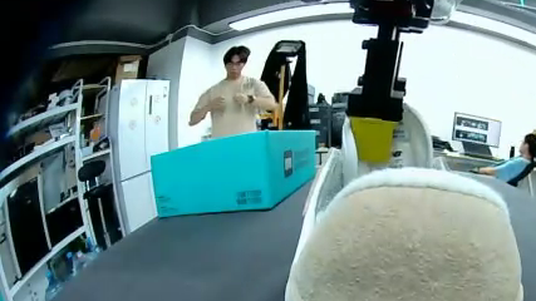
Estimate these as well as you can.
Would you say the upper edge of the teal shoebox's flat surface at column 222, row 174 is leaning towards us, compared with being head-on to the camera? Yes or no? Yes
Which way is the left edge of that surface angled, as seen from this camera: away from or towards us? Away
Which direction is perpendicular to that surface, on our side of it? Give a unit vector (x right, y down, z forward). [-0.39, 0.08, -0.92]
